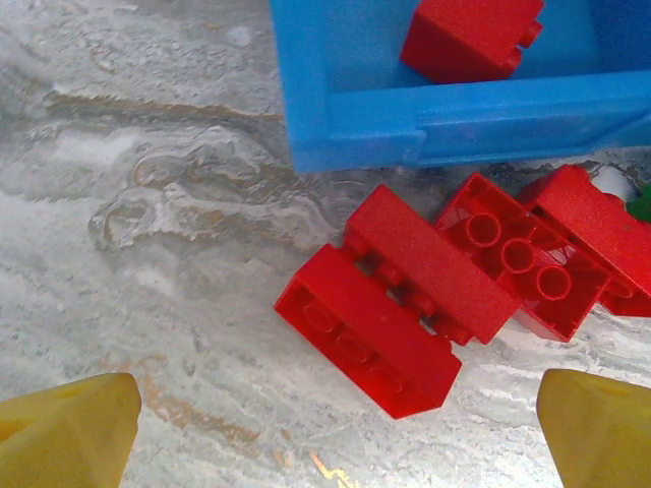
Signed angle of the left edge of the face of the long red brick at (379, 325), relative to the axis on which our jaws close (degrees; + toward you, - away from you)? 15
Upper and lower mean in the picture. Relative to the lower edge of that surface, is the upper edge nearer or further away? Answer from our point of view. Further away
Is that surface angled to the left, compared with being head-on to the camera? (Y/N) N
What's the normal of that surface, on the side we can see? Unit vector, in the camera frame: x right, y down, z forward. x=0.22, y=-0.36, z=-0.90
